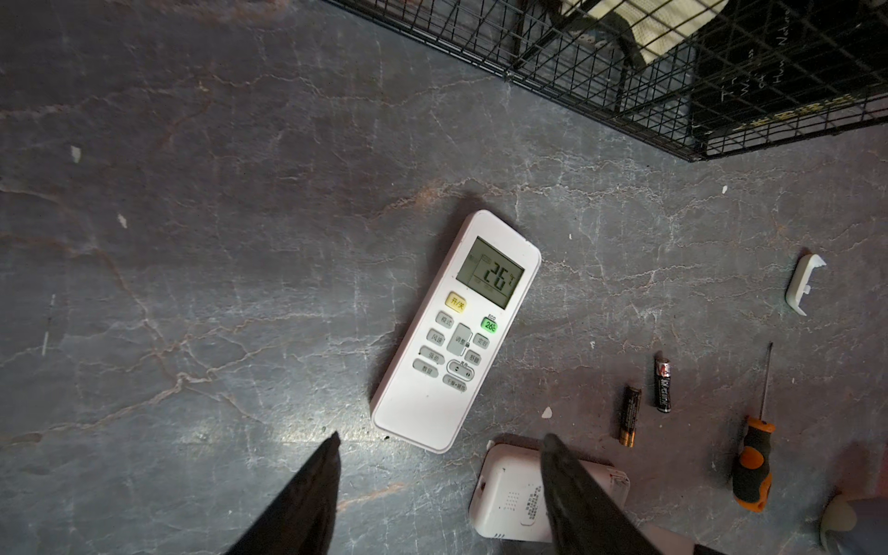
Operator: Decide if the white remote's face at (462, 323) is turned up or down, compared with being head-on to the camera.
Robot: Down.
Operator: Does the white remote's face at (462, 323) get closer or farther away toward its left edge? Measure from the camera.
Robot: Closer.
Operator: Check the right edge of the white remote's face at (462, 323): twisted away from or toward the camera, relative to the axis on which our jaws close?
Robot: Away from the camera.
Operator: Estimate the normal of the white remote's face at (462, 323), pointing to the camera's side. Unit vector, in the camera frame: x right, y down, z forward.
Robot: (0.36, 0.11, -0.93)
